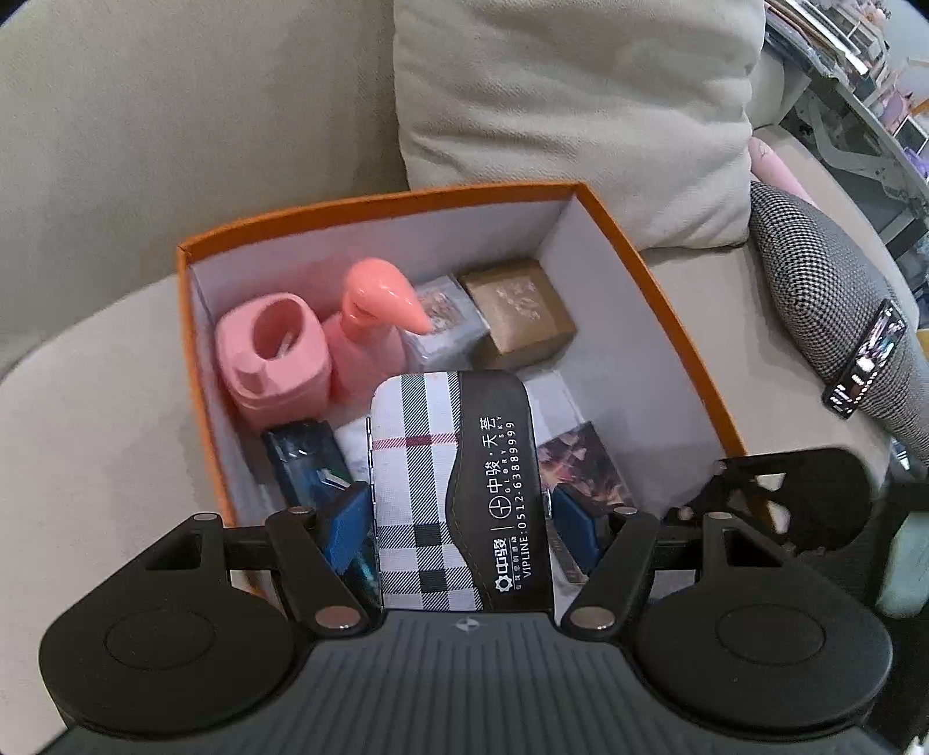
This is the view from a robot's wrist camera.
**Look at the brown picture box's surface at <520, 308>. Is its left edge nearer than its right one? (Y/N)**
Y

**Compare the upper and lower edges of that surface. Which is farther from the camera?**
Upper.

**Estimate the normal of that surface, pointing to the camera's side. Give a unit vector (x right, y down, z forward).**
[0.31, -0.42, -0.85]

